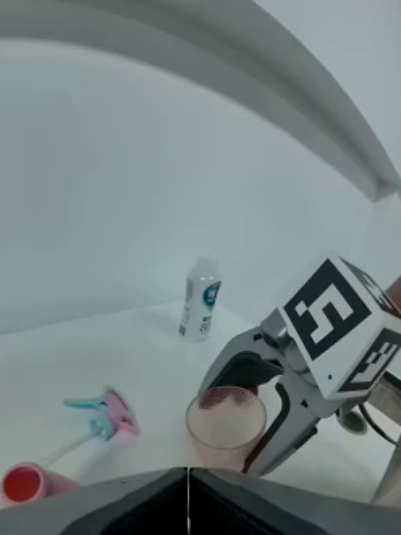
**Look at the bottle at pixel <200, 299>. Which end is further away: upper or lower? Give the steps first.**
Ends: upper <208, 257>; lower <191, 341>
Axis, lower to upper (right, down, forward): [0.19, -0.97, -0.16]
Result: The lower end.

